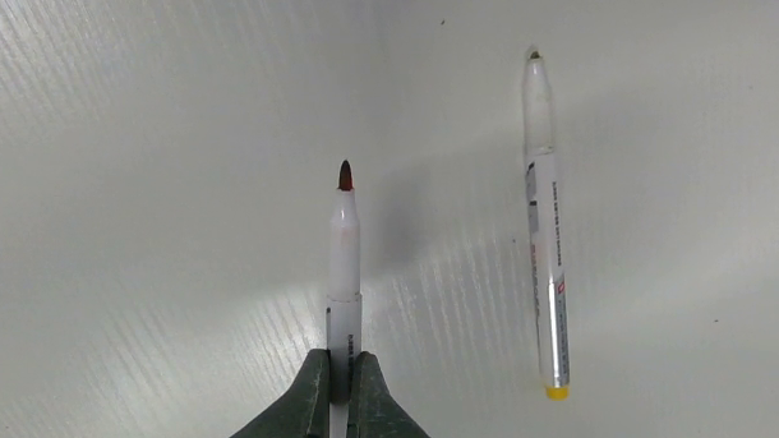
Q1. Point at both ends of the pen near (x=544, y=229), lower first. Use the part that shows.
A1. (x=554, y=399) and (x=533, y=48)

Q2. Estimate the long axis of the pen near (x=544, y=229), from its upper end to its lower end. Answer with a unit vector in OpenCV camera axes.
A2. x=0.18, y=0.95, z=0.24

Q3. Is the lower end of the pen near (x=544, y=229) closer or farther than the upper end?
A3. farther

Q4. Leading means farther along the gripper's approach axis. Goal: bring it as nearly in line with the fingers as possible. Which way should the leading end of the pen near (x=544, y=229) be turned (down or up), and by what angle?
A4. turn it 64° down

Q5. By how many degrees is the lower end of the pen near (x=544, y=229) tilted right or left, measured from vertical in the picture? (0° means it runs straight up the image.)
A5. 3° right

